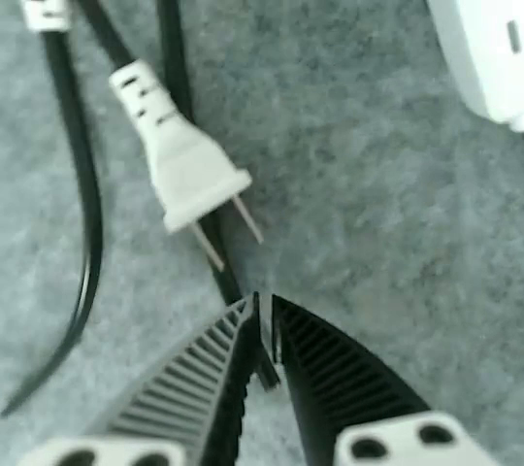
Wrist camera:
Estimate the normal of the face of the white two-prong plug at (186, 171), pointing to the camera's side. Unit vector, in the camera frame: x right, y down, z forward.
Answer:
(-0.03, 0.21, -0.98)
